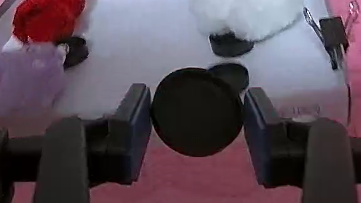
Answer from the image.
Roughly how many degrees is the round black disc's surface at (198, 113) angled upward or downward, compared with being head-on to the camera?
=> 0°
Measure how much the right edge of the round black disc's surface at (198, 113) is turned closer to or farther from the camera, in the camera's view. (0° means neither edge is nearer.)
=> Closer by 6°
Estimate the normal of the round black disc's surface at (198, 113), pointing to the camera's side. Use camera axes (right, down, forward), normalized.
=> [-0.14, -0.02, -0.99]
